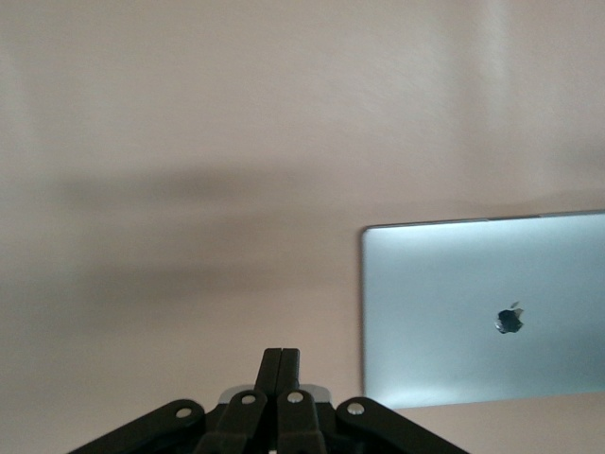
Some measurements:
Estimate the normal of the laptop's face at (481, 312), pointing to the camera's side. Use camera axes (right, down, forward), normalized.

(0.04, 0.25, -0.97)

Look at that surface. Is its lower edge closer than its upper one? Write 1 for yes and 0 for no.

0

